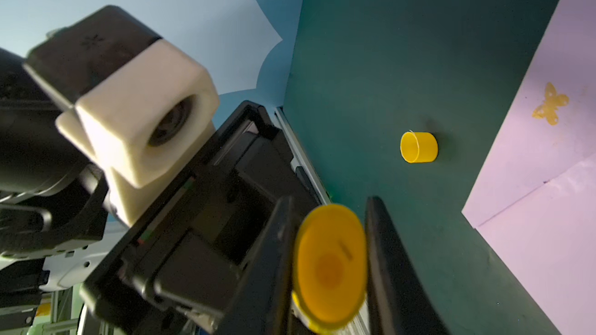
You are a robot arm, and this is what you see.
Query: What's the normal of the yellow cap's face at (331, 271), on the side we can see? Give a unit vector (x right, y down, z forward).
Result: (-0.02, -0.14, -0.99)
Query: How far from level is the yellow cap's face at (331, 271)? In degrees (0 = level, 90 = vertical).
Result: 68 degrees
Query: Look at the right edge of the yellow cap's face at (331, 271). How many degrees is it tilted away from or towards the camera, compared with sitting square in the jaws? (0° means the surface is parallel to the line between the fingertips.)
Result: away by 3 degrees
